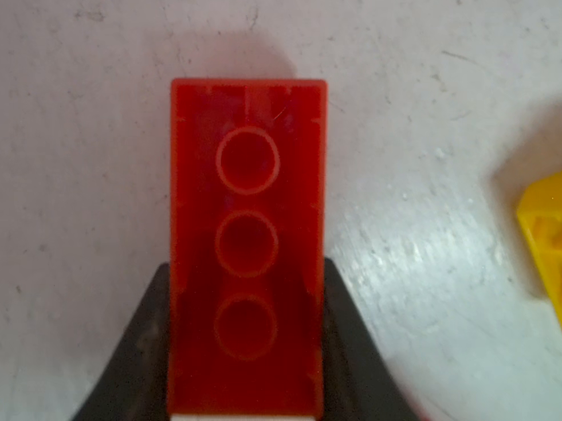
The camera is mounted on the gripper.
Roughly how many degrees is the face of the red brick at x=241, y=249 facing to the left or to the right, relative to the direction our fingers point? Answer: To the left by 3 degrees.
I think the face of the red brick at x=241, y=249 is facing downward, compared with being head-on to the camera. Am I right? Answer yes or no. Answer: Yes.
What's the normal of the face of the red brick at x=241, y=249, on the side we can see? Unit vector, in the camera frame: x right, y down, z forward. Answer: [0.08, 0.26, -0.96]
